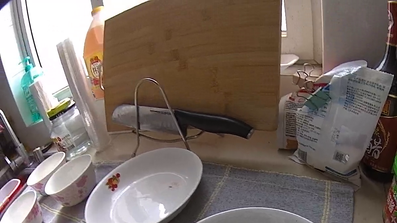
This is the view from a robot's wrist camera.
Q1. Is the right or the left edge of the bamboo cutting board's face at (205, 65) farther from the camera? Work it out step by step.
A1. Normal (right, down, forward): (-0.51, 0.08, -0.85)
Result: left

